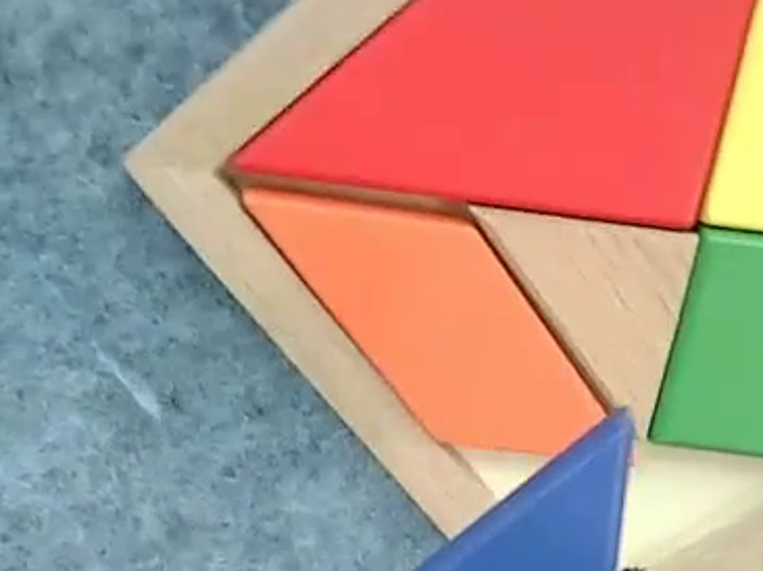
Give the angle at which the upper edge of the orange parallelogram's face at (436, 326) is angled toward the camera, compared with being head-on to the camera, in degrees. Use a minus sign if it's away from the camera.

19

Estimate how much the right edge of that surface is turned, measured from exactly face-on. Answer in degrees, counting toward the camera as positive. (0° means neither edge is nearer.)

1

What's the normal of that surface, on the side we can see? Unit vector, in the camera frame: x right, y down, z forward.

x=-0.07, y=0.28, z=-0.96

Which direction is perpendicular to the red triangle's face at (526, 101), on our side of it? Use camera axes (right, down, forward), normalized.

x=-0.07, y=0.24, z=-0.97

